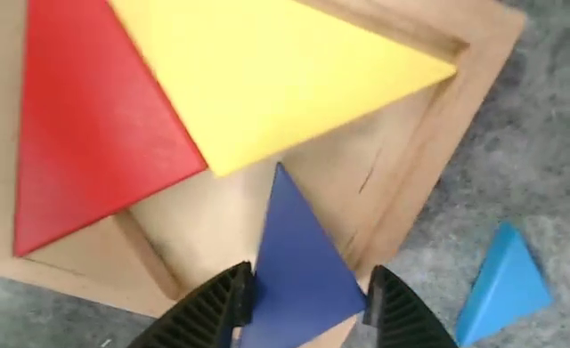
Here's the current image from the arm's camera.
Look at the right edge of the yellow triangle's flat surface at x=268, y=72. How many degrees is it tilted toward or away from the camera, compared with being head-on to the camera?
4° toward the camera
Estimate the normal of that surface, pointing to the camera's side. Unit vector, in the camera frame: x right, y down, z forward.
[-0.03, 0.33, -0.94]
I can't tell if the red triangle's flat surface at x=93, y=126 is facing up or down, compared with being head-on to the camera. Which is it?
Down
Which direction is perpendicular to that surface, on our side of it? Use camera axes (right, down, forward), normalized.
[-0.03, 0.34, -0.94]
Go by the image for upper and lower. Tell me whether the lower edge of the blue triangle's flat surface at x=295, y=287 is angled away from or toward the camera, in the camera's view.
Away from the camera
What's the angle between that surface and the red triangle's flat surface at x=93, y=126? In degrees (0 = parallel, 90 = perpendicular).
16°
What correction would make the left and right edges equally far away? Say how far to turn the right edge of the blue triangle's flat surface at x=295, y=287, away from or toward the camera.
Turn it 6° away from the camera
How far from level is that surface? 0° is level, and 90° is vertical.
17°
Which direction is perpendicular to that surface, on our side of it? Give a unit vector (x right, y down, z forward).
[-0.13, 0.09, -0.99]
